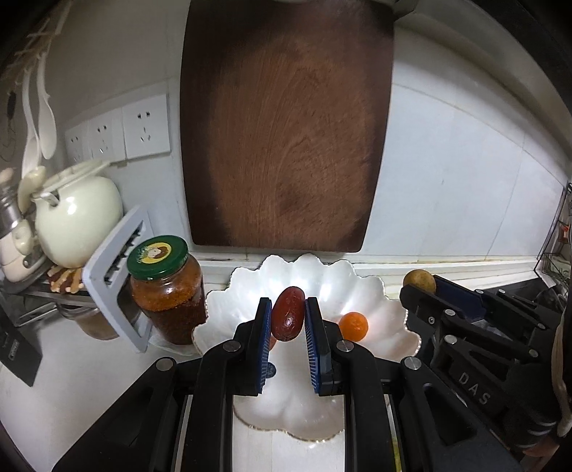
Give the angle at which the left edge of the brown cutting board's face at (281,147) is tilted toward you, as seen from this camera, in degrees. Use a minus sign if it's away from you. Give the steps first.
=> Normal (right, down, forward): (0.00, 0.51, -0.86)
Result: -1
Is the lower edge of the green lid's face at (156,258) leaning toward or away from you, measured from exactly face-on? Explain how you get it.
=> Normal (right, down, forward): (0.06, -0.83, -0.55)
Result: toward me
